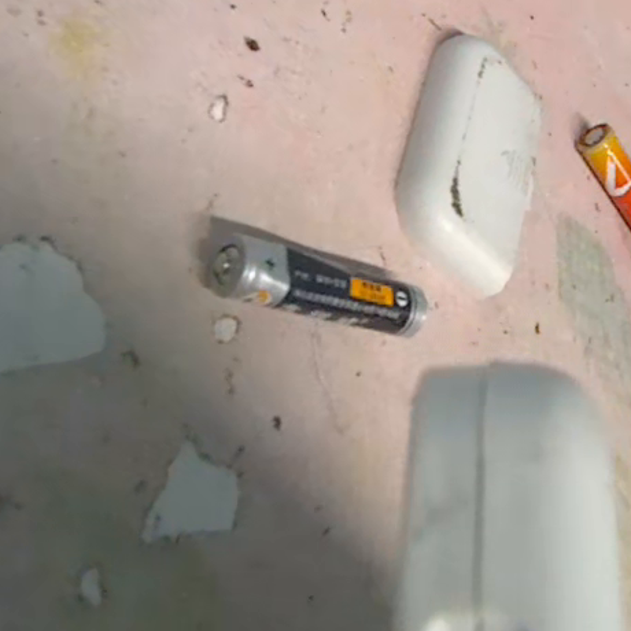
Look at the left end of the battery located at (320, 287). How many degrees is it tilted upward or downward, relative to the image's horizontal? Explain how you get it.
Ends: left (211, 256); right (426, 316)
Result: Up by 16°.
